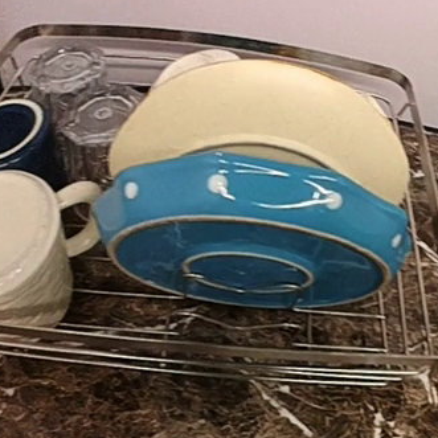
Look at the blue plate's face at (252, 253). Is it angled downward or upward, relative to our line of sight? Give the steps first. Normal (right, down, forward): x=-0.13, y=0.90, z=-0.42
Result: down
